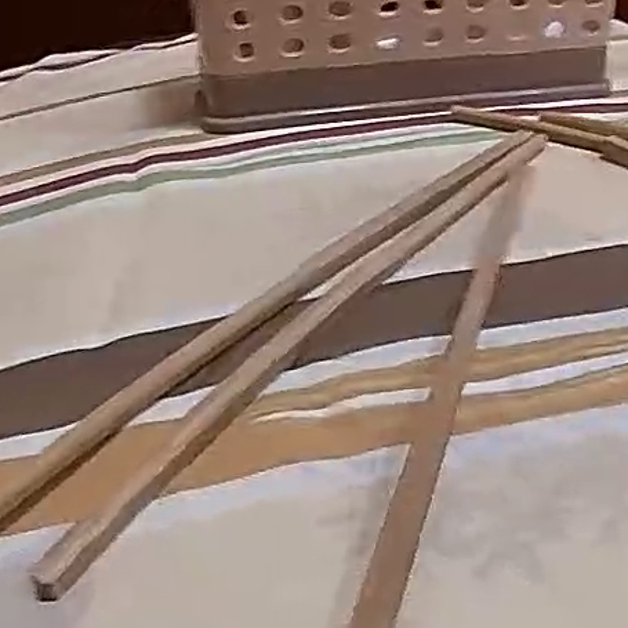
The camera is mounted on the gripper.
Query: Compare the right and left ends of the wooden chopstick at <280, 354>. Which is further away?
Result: Right
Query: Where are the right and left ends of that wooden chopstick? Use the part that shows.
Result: <541, 135> and <36, 593>
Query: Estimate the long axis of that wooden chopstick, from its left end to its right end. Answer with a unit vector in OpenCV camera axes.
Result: [0.54, -0.48, 0.69]
